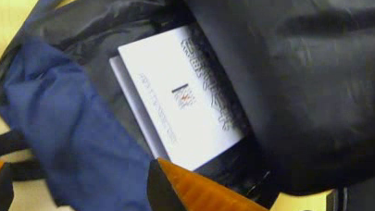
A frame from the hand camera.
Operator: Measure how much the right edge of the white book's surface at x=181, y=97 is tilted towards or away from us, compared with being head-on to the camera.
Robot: Away by 31°
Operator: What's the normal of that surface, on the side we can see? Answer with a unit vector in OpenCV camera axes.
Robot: [0.53, -0.16, -0.83]
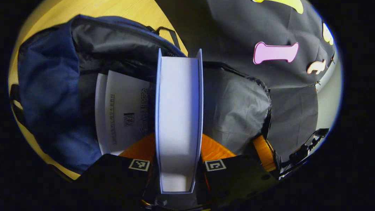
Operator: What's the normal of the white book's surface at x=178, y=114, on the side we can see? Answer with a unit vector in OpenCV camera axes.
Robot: [0.11, 0.03, -0.99]
